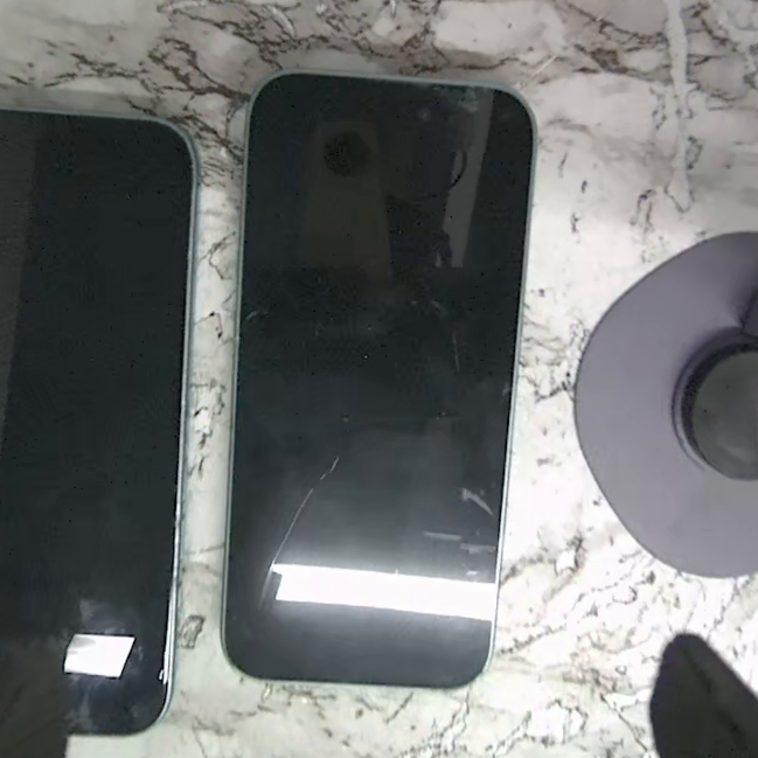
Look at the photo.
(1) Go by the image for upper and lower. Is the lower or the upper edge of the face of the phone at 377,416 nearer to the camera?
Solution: Upper
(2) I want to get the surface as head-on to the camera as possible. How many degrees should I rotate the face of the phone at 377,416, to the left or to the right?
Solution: Turn it left by 2°
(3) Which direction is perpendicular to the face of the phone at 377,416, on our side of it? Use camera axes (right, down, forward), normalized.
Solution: [0.04, 0.30, -0.95]
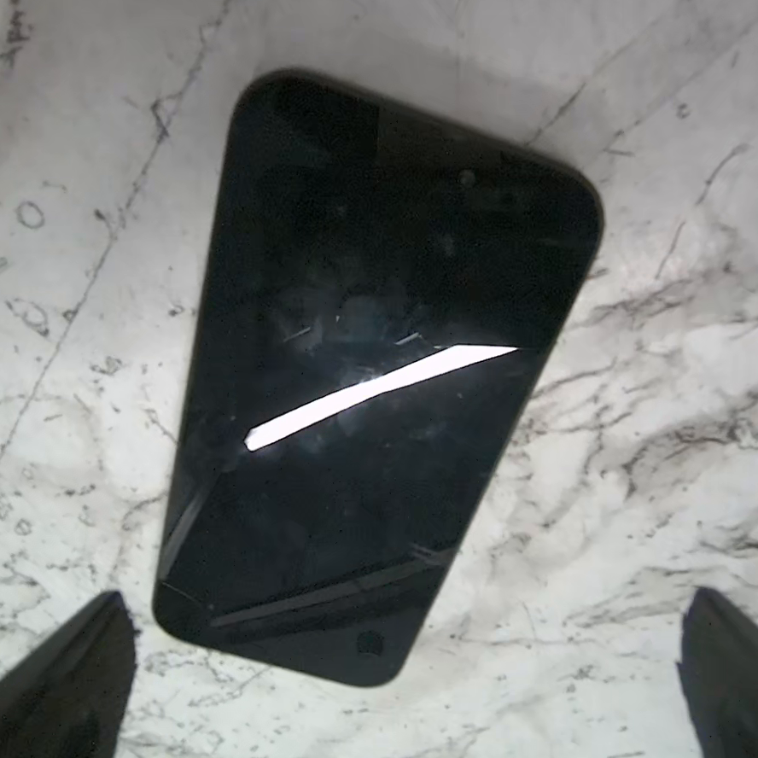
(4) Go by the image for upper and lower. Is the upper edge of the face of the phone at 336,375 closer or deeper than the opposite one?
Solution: Closer
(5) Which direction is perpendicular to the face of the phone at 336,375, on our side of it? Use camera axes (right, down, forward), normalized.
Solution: [-0.07, 0.53, -0.85]
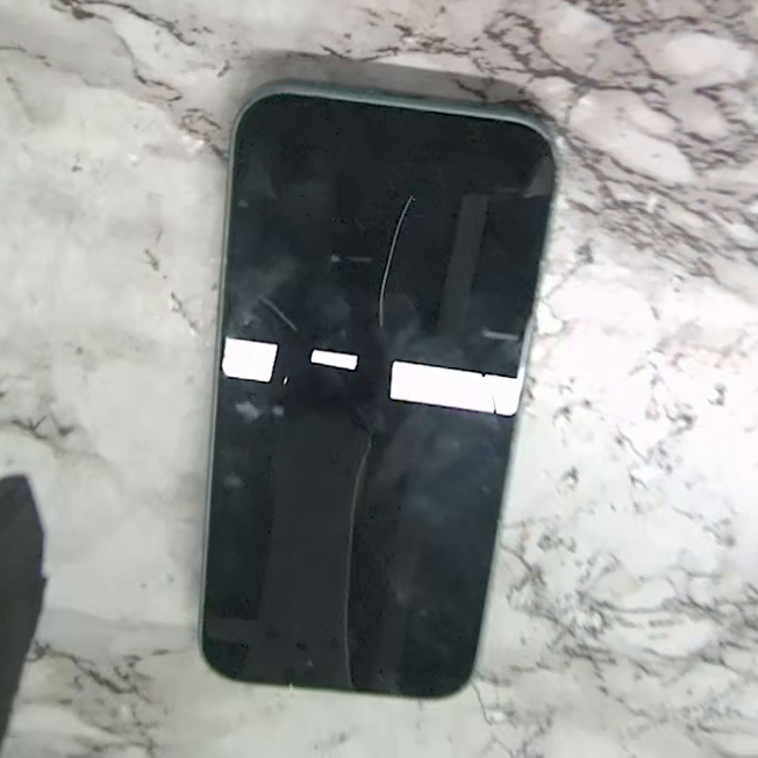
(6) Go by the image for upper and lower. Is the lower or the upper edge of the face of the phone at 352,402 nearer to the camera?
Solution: Upper
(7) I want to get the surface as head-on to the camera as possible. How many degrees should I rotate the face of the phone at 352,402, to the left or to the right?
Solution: Turn it right by 3°
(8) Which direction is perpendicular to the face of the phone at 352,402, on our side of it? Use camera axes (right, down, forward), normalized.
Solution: [-0.01, 0.58, -0.81]
